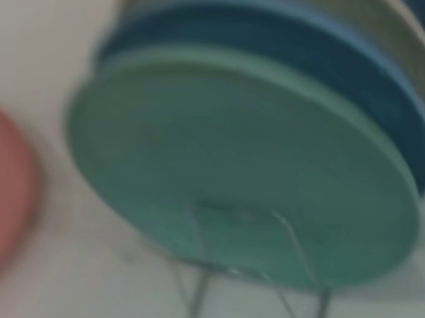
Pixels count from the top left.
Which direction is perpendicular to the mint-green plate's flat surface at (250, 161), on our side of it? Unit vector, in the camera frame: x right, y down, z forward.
x=-0.33, y=0.78, z=-0.54
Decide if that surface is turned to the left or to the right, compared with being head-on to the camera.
to the left
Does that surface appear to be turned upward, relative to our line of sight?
no
